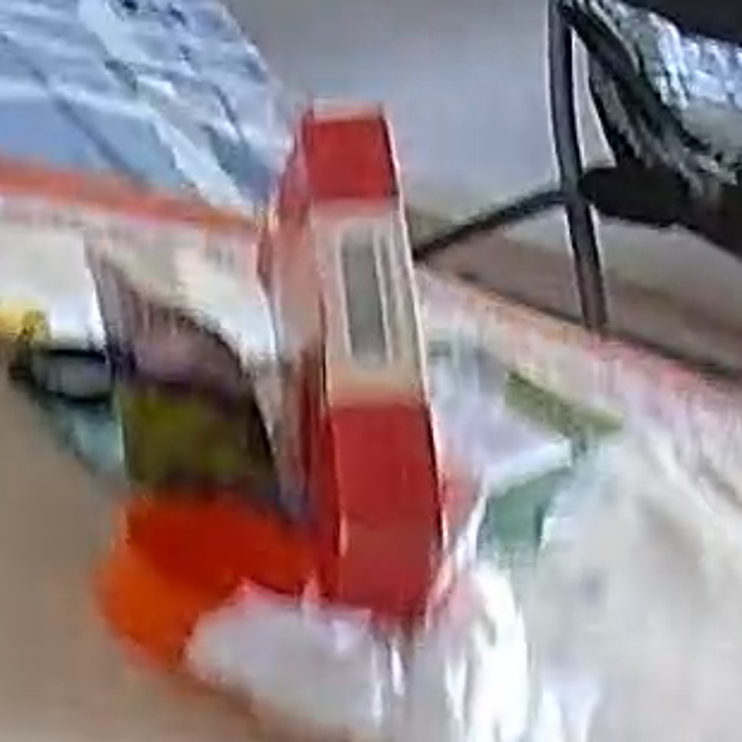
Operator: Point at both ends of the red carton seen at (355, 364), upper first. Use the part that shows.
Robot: (325, 108) and (376, 624)
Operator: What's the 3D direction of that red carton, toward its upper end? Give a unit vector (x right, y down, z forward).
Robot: x=-0.06, y=-0.81, z=0.58
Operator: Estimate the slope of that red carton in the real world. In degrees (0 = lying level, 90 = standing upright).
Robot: 27°
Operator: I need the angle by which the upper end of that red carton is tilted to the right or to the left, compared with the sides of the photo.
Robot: Left by 6°
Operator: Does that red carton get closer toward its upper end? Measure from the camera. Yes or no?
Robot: No
